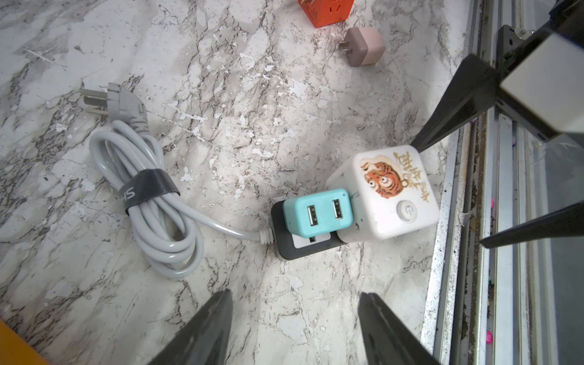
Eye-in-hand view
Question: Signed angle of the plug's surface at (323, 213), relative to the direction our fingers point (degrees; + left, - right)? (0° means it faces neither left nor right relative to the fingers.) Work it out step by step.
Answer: Normal (right, down, forward): x=0.15, y=-0.13, z=-0.98
Fingers: x=0.01, y=-0.44, z=0.90
Result: -11

